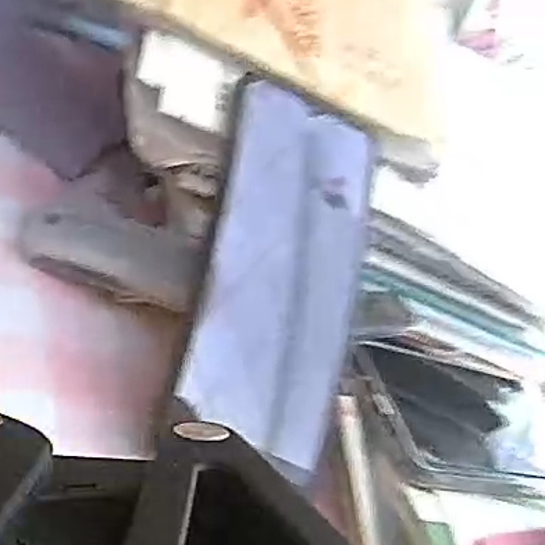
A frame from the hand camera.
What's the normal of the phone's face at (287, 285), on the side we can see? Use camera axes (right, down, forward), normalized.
[0.48, -0.31, -0.82]
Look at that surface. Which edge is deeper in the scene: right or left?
Right.
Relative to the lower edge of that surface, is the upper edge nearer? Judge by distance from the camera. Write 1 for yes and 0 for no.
0
